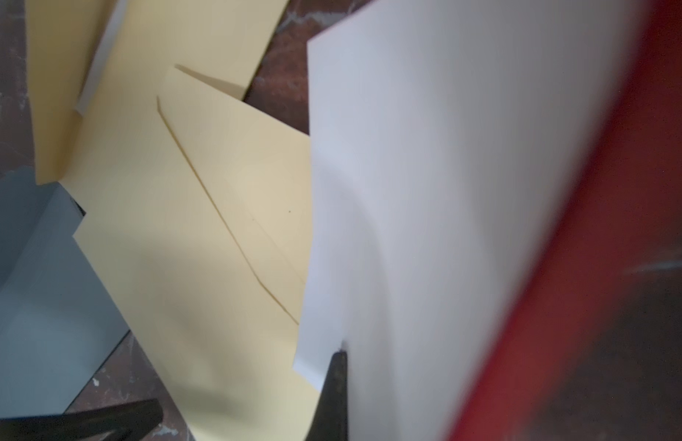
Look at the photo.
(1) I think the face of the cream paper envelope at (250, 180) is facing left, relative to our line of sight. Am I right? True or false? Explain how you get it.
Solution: Normal (right, down, forward): x=-0.32, y=0.04, z=-0.95
Result: True
